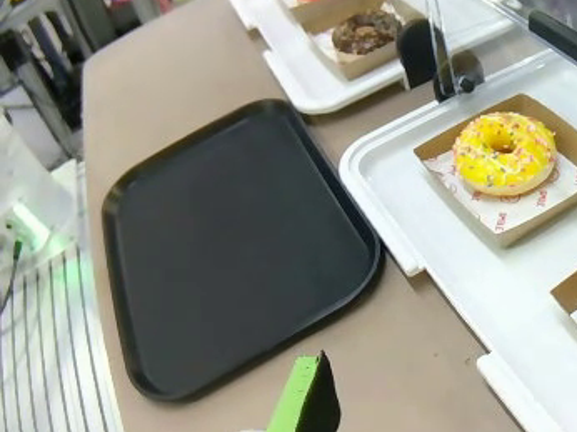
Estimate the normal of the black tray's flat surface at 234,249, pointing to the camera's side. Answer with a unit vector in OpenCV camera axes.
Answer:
(-0.38, -0.64, -0.67)
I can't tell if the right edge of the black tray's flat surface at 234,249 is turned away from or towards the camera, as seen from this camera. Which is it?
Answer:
towards
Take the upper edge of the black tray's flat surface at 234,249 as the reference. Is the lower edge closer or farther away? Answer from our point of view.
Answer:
closer
